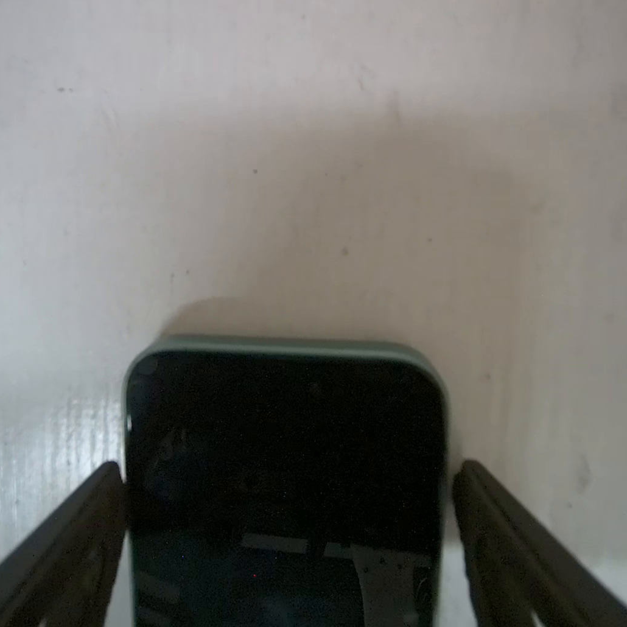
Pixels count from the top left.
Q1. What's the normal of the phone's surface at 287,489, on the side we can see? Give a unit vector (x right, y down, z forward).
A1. x=0.01, y=0.25, z=-0.97

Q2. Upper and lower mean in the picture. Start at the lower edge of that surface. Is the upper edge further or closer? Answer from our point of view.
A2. Closer

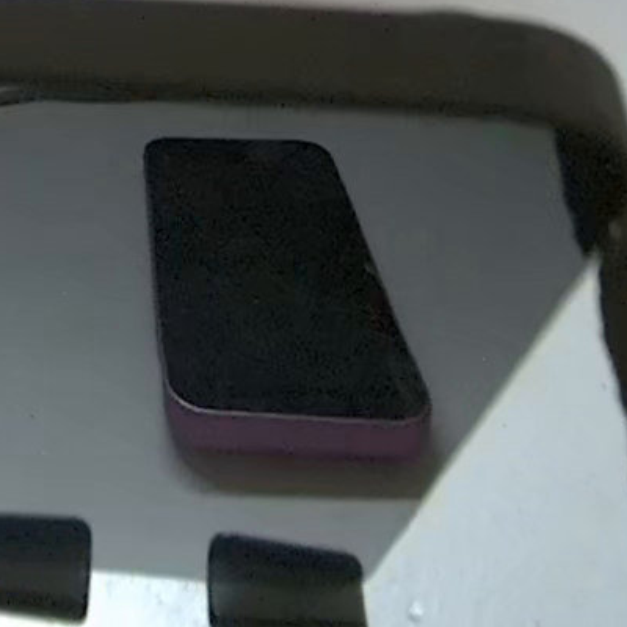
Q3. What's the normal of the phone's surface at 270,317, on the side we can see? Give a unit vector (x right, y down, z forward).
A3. x=0.02, y=0.95, z=-0.32

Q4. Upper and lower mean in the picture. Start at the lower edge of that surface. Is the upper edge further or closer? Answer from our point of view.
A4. Closer

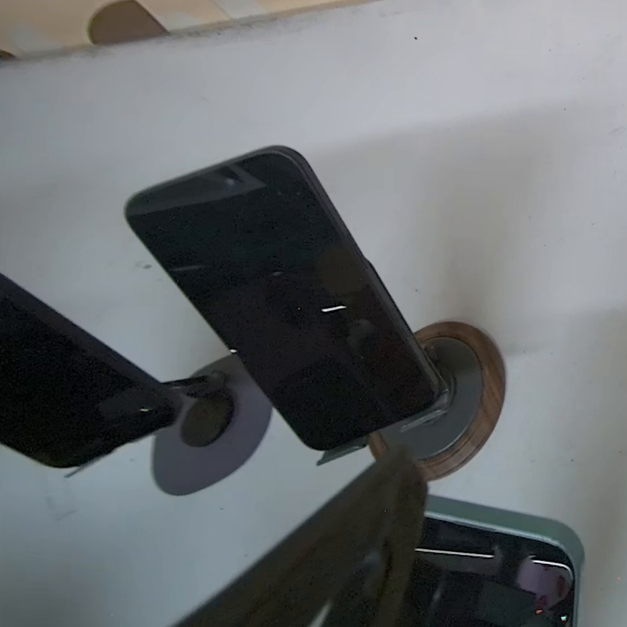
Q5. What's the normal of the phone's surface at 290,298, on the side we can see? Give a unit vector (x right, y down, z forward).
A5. x=-0.32, y=0.52, z=-0.80

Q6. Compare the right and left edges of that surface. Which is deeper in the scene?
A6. Left

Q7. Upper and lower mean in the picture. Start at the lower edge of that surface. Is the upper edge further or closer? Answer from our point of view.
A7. Closer

